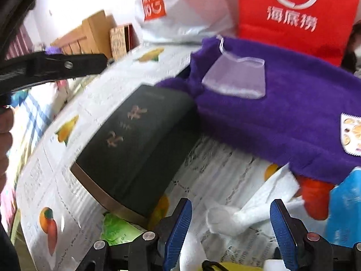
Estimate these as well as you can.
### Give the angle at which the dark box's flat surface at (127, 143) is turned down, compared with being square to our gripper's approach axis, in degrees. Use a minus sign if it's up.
-44

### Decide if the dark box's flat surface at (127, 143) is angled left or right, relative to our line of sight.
left

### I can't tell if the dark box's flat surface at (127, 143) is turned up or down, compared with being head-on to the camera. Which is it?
up

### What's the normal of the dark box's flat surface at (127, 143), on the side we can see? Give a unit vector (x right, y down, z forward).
[-0.22, -0.60, -0.77]

